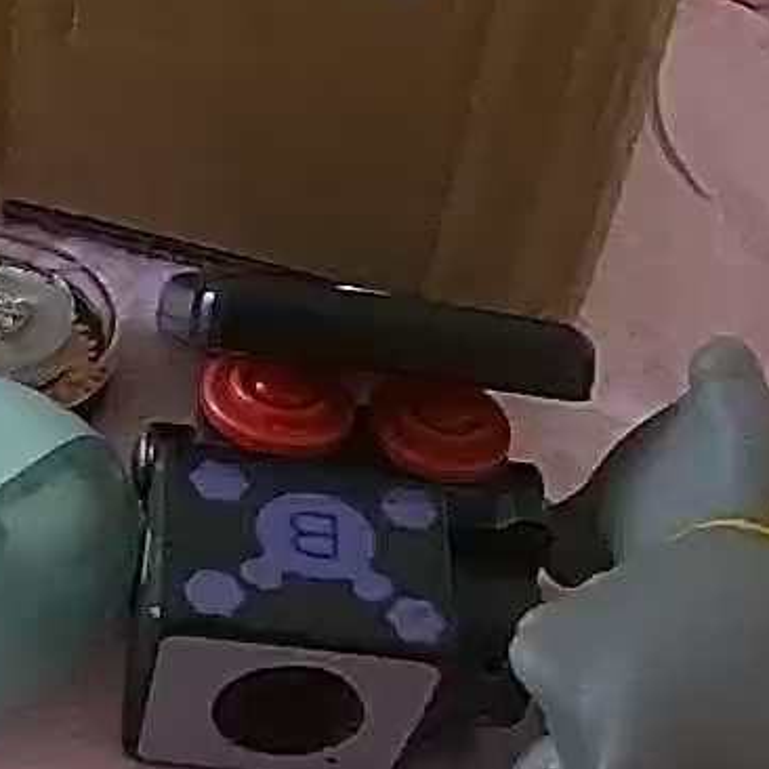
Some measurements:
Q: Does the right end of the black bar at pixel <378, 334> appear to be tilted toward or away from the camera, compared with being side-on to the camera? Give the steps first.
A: Ends: right <598, 369>; left <157, 304>
Axis, left to right (right, down, forward): (0.98, 0.13, 0.17)
Result: Away
